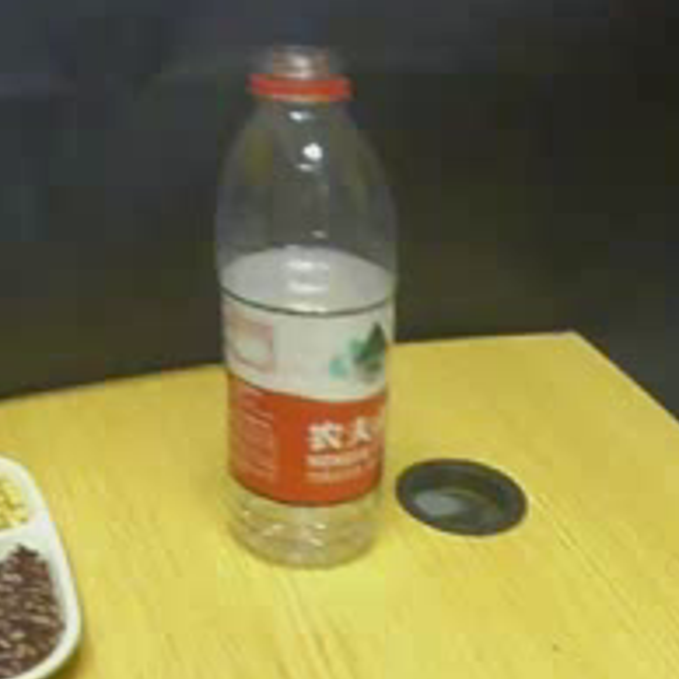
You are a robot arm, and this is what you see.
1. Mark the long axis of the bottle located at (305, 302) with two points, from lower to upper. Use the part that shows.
(296, 565) and (294, 46)
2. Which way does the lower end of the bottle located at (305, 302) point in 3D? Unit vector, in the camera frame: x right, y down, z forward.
x=-0.05, y=0.96, z=0.29
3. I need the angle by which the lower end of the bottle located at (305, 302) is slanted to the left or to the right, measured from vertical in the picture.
0 degrees
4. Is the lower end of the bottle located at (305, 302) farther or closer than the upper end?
farther
